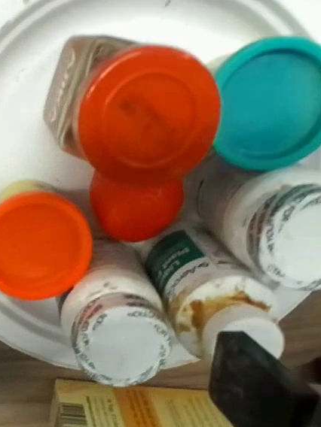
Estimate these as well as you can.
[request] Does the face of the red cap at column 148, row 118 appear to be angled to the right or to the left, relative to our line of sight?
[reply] To the right.
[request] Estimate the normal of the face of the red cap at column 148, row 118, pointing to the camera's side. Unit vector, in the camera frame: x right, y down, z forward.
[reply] (0.26, 0.27, -0.93)
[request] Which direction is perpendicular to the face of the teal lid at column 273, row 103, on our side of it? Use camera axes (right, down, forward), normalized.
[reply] (0.21, 0.28, -0.94)
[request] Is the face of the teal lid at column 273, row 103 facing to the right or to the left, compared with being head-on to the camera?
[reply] To the right.
